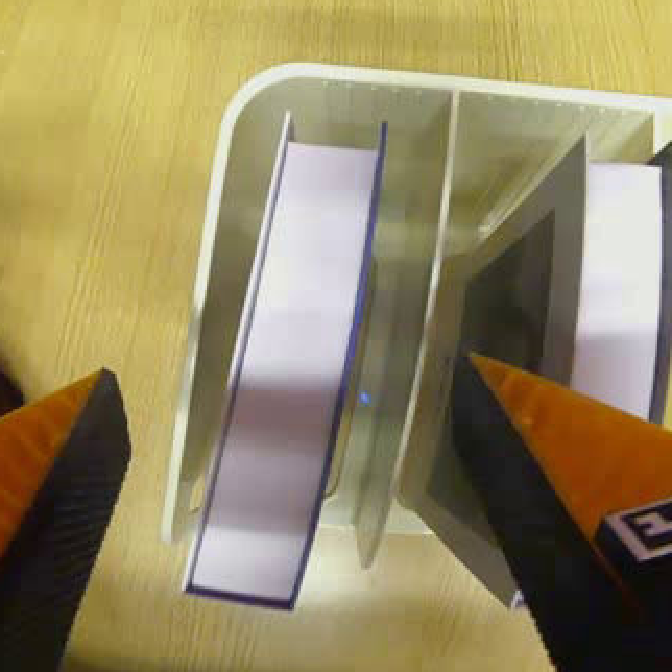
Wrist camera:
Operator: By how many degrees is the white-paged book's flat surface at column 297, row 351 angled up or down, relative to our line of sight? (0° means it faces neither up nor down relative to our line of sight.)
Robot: Up by 3°
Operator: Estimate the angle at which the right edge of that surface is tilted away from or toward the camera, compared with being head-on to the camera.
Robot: 0°
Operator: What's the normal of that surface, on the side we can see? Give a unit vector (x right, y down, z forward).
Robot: [0.06, -0.08, -1.00]
